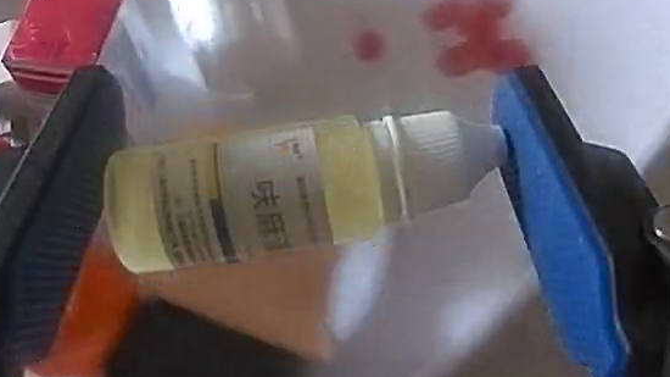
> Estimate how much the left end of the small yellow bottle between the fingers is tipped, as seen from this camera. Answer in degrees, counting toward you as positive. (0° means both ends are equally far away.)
1
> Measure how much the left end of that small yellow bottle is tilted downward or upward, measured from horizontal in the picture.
down by 12 degrees
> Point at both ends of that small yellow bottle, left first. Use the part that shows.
(106, 224) and (503, 142)
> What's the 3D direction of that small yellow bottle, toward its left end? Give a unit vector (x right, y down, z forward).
(-0.97, 0.22, -0.06)
